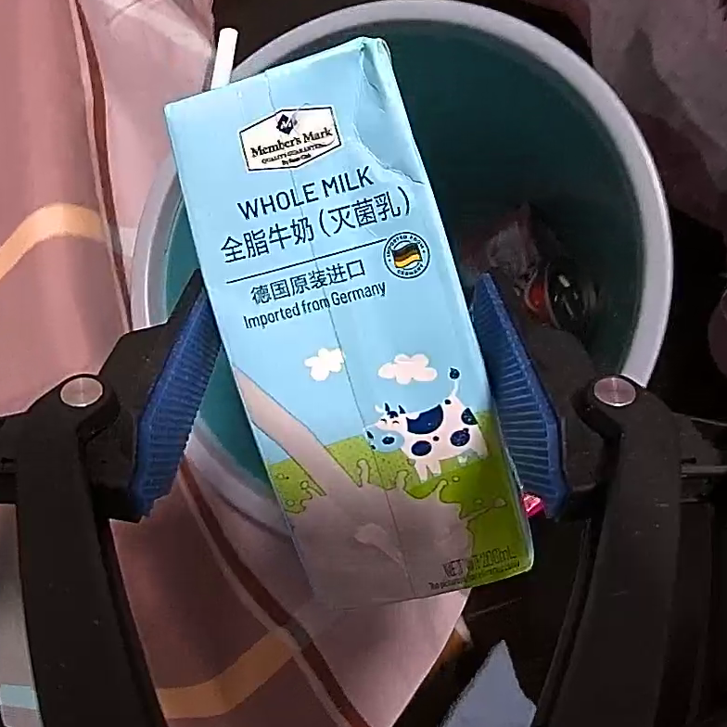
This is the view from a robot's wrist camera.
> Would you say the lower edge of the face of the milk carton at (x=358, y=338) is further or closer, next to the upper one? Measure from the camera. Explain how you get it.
Normal (right, down, forward): [-0.05, 0.26, -0.96]
Result: Further
